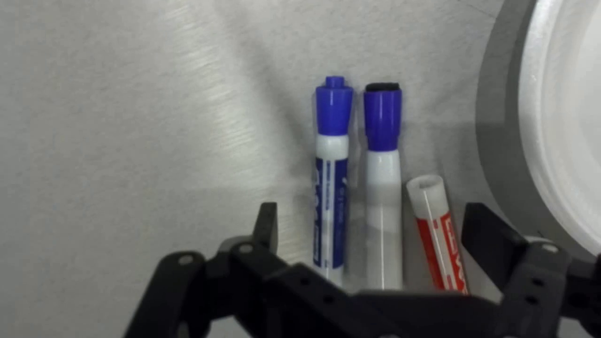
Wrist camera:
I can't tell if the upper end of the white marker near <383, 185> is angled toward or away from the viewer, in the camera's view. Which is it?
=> toward the viewer
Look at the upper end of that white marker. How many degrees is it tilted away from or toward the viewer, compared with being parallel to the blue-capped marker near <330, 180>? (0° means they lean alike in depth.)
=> 5 degrees toward the viewer
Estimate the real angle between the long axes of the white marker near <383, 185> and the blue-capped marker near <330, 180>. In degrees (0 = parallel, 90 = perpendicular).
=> 7 degrees
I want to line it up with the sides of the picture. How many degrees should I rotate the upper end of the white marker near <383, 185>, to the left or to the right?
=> 0 degrees
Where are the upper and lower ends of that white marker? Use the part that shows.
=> <383, 83> and <383, 289>
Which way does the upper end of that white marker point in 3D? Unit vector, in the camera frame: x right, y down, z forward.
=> (-0.09, -0.93, -0.36)
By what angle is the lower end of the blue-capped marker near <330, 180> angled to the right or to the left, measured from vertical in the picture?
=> 2 degrees to the left
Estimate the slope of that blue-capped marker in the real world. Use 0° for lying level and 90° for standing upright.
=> 1 degree
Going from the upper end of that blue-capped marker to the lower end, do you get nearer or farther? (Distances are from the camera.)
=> farther
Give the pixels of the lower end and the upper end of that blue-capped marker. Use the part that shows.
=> <327, 285> and <333, 76>
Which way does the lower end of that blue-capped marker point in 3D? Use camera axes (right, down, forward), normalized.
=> (0.00, 0.95, 0.30)
